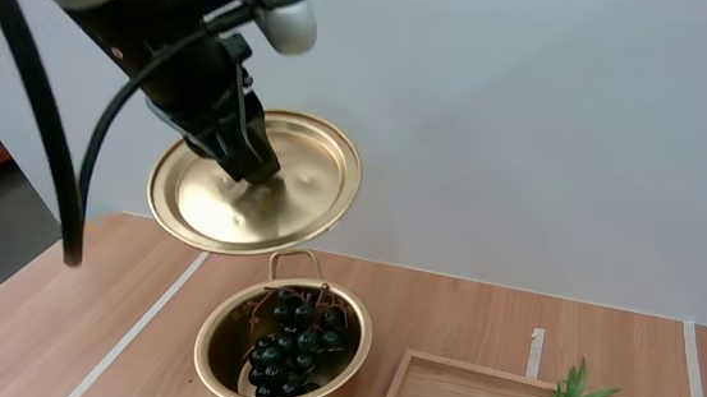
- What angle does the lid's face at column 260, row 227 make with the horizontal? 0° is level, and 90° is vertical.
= 16 degrees
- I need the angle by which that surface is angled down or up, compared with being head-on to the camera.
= 40 degrees up
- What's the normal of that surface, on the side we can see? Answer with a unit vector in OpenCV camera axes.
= x=-0.05, y=-0.67, z=-0.74
